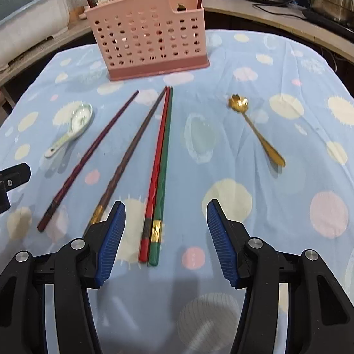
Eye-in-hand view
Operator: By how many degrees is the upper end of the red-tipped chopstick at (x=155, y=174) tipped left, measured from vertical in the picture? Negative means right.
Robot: -9
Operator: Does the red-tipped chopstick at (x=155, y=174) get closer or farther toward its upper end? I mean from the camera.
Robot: farther
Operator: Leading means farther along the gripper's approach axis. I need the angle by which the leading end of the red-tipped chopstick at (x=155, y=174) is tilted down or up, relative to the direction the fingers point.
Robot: 39° up
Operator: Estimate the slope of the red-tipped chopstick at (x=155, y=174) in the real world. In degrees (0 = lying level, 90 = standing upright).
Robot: 1°
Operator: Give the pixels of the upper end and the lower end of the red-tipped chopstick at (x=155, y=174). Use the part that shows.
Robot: (x=168, y=86) and (x=142, y=262)
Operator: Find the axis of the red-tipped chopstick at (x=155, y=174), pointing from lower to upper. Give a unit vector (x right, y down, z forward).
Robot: [0.07, -0.85, 0.51]
